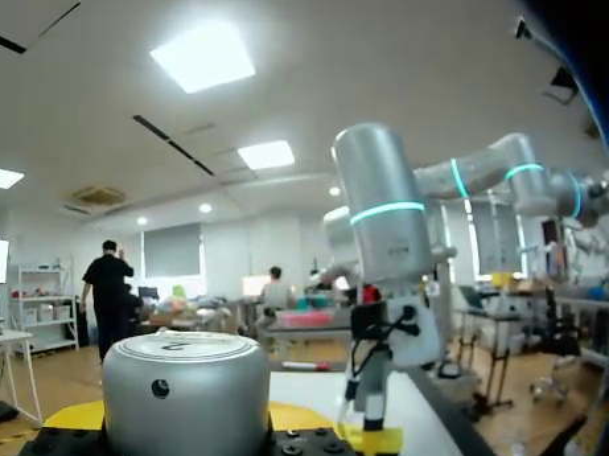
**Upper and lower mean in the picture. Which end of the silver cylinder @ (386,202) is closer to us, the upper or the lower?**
The lower end

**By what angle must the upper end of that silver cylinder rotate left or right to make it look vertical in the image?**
Turn it 14 degrees right

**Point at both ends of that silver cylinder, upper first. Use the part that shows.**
(361,123) and (400,284)

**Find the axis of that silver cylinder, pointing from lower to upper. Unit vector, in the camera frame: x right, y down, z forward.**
x=-0.15, y=-0.97, z=0.21

